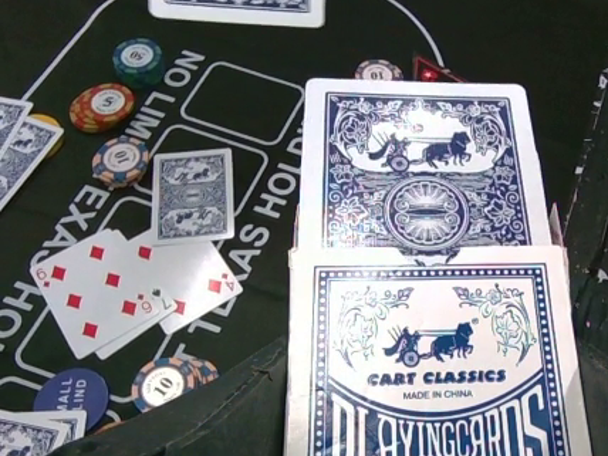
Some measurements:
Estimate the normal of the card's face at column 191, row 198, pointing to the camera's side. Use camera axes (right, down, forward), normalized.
(-0.11, -0.48, -0.87)
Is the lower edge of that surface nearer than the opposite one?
yes
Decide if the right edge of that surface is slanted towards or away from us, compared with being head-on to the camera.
towards us
